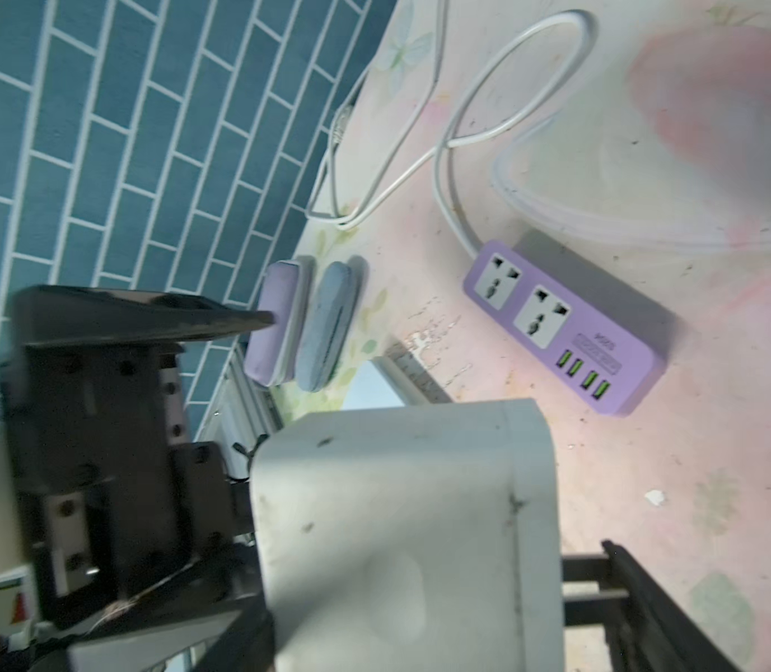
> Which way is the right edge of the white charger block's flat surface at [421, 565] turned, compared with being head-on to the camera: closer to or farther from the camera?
Closer to the camera.
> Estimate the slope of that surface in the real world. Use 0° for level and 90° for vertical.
39°.
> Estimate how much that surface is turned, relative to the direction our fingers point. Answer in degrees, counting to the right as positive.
-4
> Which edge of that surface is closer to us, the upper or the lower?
The upper edge.
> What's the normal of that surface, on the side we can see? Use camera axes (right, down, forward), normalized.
x=-0.23, y=0.10, z=-0.97
